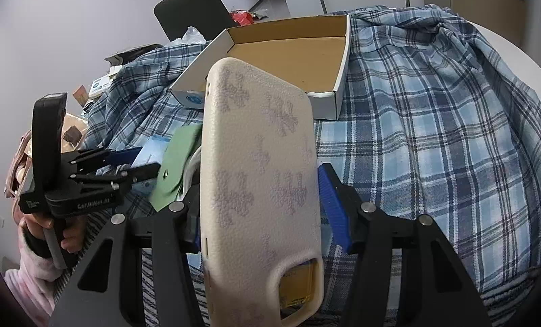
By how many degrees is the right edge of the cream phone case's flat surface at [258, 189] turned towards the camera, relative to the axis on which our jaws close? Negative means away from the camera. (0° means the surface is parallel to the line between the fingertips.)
-39
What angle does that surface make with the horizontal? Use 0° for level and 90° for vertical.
60 degrees
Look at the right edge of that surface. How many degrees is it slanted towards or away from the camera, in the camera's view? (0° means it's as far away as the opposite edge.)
36 degrees away from the camera
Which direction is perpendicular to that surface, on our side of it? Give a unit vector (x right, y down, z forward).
[0.64, -0.16, -0.76]
